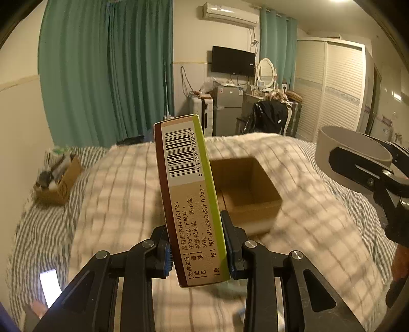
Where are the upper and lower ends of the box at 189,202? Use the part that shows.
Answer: 174,117 and 206,285
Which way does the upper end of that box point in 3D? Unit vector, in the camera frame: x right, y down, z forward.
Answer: (-0.20, -0.94, 0.26)
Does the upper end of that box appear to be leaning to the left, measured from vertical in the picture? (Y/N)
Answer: Y
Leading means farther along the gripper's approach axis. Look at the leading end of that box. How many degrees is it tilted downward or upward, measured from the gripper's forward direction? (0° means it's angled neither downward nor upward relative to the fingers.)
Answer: up by 62 degrees
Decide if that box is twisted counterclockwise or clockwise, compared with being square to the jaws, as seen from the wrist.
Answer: CCW
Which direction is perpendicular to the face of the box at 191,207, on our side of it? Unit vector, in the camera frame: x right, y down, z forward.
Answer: (-0.05, -0.26, -0.96)
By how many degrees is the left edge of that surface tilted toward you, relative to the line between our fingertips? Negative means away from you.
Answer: -6
